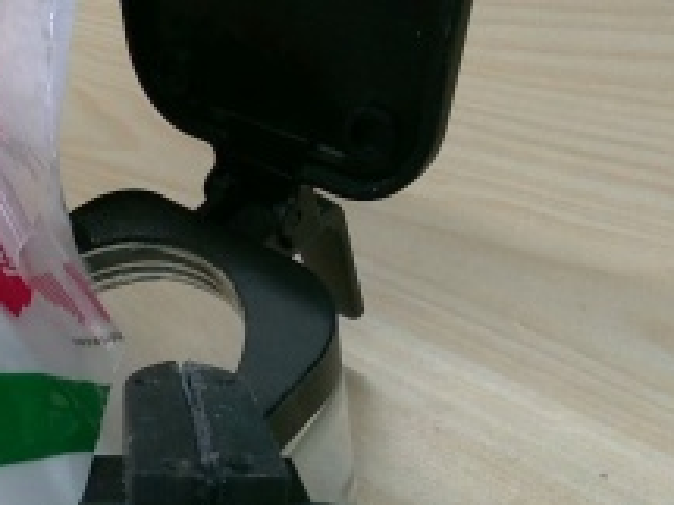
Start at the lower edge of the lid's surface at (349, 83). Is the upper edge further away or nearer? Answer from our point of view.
Nearer.
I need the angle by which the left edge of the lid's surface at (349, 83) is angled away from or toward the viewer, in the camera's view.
Away from the viewer by 41 degrees.
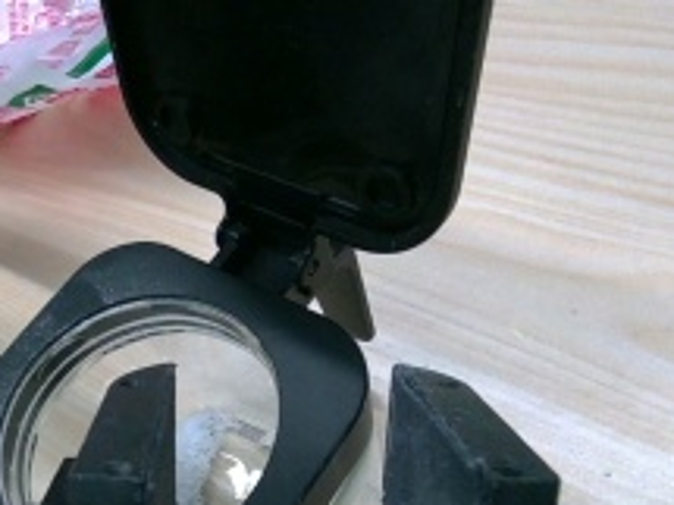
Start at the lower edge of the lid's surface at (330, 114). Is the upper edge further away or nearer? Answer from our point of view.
Nearer.
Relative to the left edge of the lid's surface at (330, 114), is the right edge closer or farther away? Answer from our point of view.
Closer.
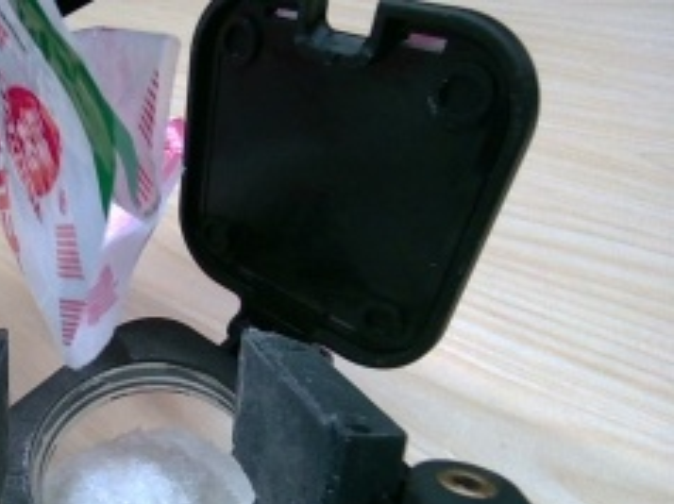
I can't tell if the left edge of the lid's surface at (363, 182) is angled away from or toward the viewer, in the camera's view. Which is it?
Away from the viewer.
